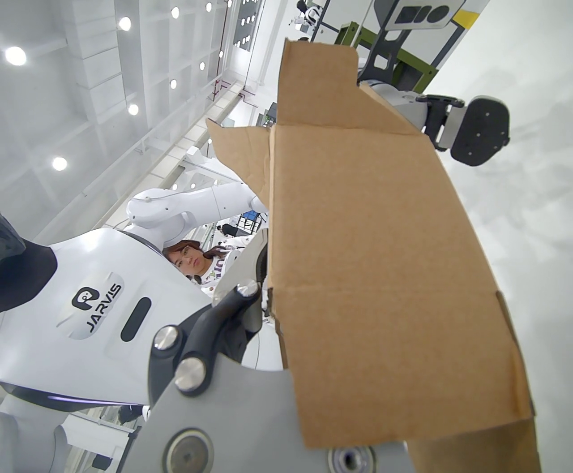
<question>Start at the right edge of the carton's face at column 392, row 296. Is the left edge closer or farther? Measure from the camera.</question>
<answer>Closer.</answer>
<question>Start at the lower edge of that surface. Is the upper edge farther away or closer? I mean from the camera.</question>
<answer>Farther away.</answer>
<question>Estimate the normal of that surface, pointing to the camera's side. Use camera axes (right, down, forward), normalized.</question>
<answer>(0.09, -0.44, -0.89)</answer>
